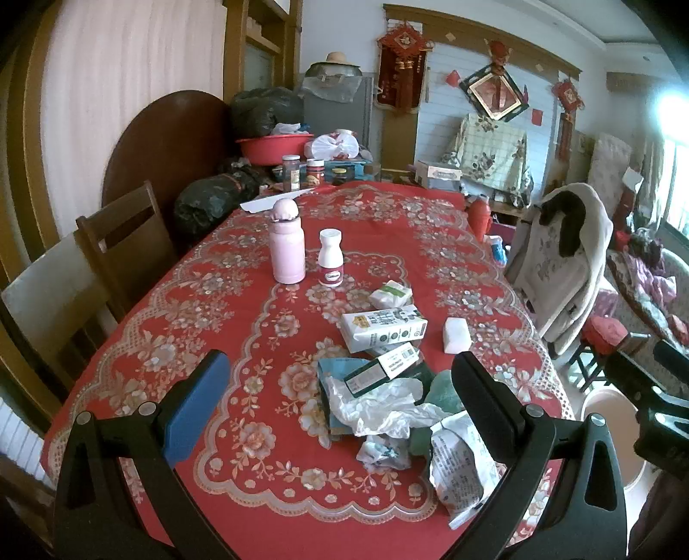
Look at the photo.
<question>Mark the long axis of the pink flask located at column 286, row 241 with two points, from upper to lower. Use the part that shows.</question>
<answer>column 283, row 198 and column 289, row 284</answer>
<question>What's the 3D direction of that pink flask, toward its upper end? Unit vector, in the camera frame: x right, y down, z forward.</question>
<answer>x=0.02, y=-0.87, z=-0.49</answer>
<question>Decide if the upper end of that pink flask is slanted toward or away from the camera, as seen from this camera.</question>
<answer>Toward.</answer>
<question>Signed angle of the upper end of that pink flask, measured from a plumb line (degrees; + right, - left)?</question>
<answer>0</answer>
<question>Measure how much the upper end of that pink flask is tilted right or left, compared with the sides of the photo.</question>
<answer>Left by 4°.</answer>
